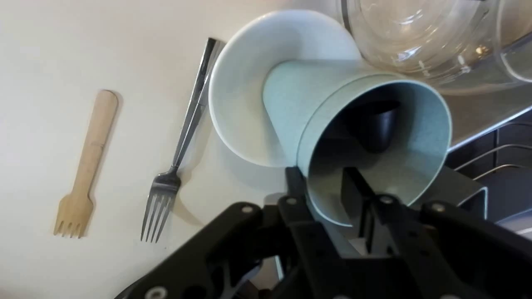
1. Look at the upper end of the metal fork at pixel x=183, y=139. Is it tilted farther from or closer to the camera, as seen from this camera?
Closer.
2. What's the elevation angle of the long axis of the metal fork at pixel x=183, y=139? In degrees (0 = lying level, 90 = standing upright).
1°.
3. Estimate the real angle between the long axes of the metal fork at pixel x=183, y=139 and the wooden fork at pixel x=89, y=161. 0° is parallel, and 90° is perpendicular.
2°.
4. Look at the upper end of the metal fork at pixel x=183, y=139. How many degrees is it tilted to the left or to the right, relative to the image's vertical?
19° right.
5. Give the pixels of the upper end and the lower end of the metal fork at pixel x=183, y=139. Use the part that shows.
x=218, y=40 and x=147, y=241
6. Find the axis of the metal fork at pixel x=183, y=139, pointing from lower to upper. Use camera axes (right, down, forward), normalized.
x=0.40, y=-0.85, z=-0.35
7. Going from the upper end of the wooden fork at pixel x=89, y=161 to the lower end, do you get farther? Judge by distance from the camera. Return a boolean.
True
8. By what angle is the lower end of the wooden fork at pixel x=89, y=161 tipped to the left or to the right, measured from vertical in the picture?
15° left.
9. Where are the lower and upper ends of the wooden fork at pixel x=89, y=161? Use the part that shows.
x=68, y=237 and x=108, y=91
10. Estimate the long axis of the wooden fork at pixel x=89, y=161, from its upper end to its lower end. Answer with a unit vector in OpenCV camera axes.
x=-0.43, y=0.84, z=0.35
